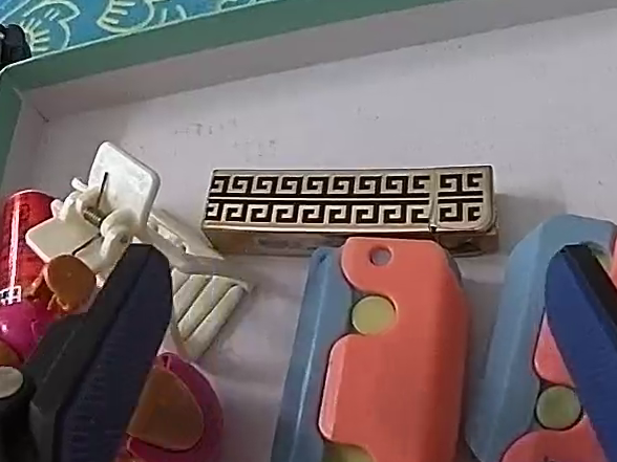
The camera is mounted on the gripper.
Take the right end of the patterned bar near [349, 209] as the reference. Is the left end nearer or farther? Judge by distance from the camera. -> Farther.
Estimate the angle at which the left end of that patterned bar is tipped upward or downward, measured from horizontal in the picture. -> 4 degrees down.
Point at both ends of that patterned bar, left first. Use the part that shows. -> [202, 216] and [495, 198]
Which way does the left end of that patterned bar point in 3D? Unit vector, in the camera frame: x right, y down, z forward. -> x=-0.97, y=0.05, z=0.24
